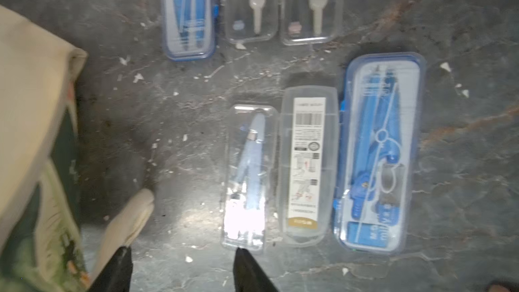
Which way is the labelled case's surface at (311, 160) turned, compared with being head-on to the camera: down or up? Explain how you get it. Normal (right, down, forward): (-0.03, 0.11, -0.99)
Result: Down
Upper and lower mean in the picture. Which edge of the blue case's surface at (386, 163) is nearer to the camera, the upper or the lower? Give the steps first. Normal (right, down, forward): (0.05, 0.16, -0.99)
Result: Upper
